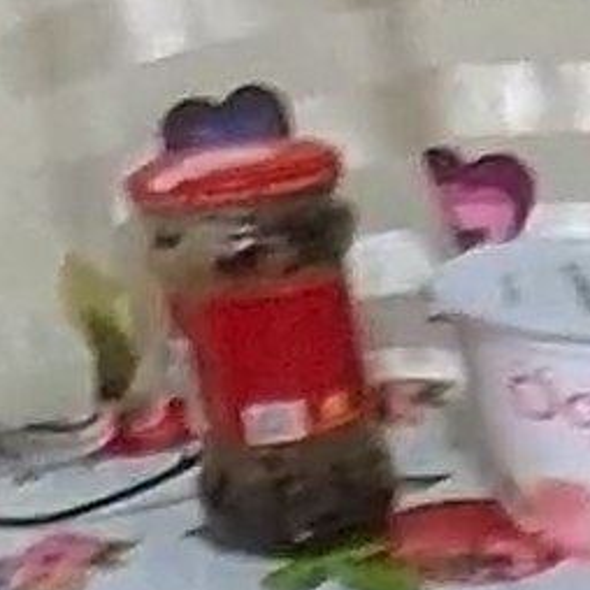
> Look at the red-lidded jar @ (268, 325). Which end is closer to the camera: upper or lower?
Upper
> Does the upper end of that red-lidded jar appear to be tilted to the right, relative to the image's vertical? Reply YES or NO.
NO
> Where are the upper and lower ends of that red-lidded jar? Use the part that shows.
(215, 105) and (315, 550)
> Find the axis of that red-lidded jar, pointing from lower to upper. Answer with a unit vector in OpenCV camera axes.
[-0.17, -0.95, -0.25]
